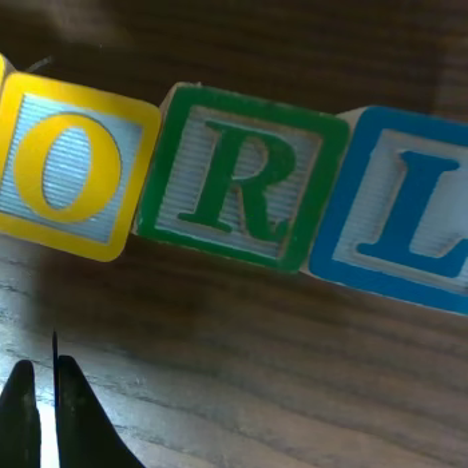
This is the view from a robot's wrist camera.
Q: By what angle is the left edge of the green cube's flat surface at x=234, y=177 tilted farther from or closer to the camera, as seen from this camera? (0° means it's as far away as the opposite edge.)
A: Closer by 15 degrees
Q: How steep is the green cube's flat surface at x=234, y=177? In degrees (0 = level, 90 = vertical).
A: 0 degrees
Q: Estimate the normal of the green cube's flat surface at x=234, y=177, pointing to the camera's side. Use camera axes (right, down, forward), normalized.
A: (0.26, 0.12, -0.96)
